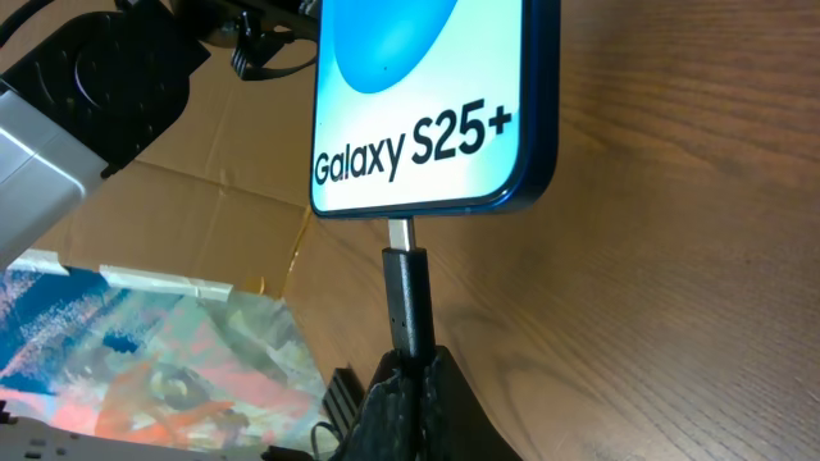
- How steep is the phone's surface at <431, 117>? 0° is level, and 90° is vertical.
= 13 deg.
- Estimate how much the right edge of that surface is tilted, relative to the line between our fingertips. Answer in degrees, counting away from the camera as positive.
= -47
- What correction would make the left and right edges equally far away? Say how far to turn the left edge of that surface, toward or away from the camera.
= Turn it 46 deg toward the camera.
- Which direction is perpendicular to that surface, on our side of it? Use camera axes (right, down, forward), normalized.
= [-0.73, -0.06, -0.68]
